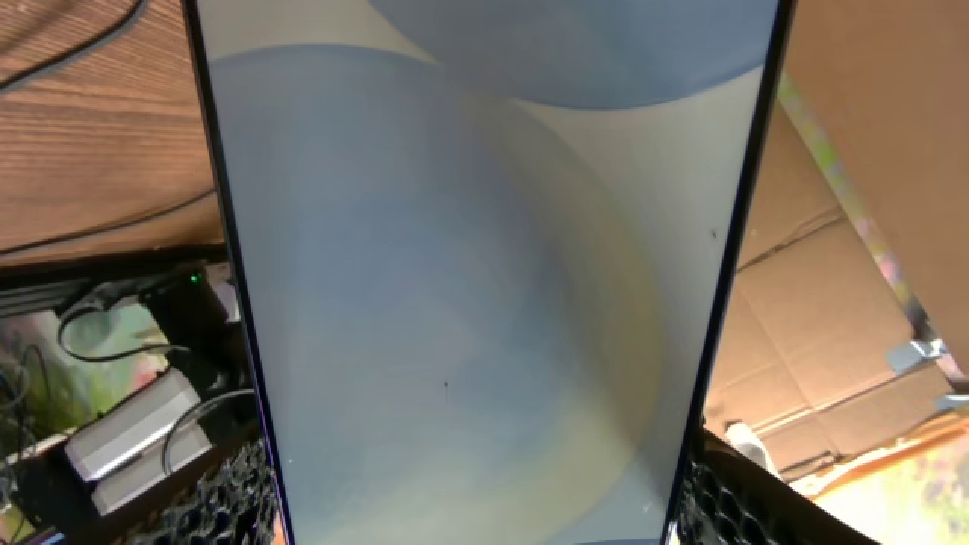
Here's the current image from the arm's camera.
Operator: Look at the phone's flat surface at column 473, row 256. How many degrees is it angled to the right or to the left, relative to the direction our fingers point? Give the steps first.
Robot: Normal (right, down, forward): x=0.00, y=0.33, z=-0.94
Fingers: x=0.01, y=-0.44, z=0.90
Result: 0 degrees
